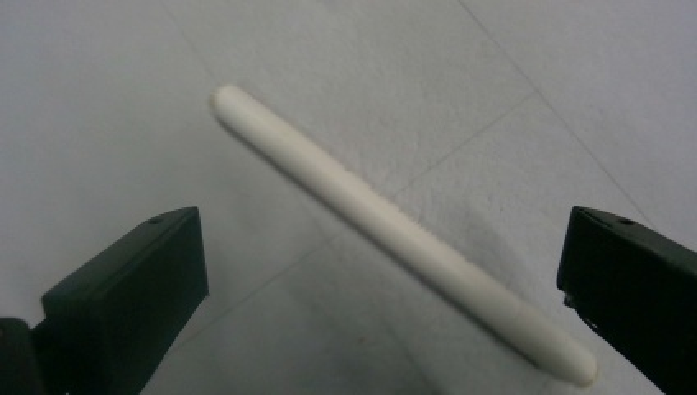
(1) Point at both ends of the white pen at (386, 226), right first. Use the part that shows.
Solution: (593, 382) and (211, 94)
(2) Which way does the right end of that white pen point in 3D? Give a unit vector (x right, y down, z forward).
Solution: (0.79, 0.60, -0.10)
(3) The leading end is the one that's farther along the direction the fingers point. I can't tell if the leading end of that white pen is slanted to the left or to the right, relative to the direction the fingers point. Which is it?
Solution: left
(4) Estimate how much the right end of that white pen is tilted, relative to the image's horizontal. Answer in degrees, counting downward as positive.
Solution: 37
